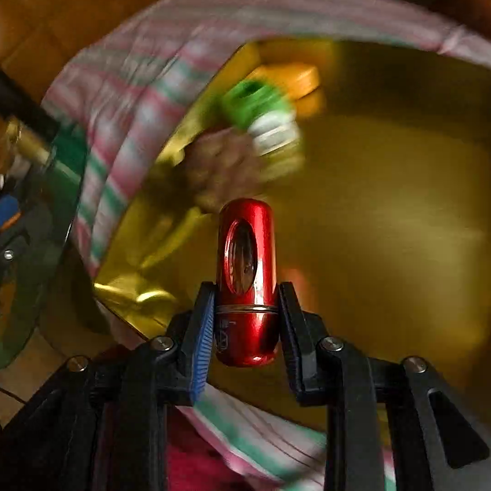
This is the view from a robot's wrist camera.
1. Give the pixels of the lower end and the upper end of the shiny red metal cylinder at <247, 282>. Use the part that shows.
<249, 366> and <245, 198>
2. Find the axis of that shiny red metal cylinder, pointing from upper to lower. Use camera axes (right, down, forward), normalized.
[0.02, 0.96, -0.30]
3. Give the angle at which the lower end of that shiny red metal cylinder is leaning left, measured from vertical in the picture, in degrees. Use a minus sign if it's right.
-1
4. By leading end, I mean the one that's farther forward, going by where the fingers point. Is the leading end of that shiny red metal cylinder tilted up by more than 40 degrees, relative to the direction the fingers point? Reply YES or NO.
YES
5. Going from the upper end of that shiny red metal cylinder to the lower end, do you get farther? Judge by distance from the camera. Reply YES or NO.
NO
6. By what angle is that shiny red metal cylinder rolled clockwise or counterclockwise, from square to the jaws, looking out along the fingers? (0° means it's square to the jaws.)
counterclockwise by 2 degrees
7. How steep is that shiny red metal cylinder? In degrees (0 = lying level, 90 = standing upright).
3 degrees
